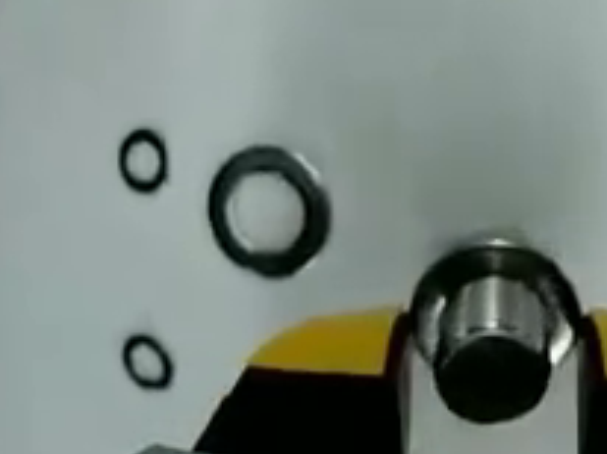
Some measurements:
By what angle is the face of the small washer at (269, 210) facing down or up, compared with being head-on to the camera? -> 7° down
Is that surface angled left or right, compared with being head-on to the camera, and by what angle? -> 22° left
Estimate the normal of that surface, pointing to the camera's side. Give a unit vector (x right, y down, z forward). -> x=-0.32, y=0.14, z=-0.94
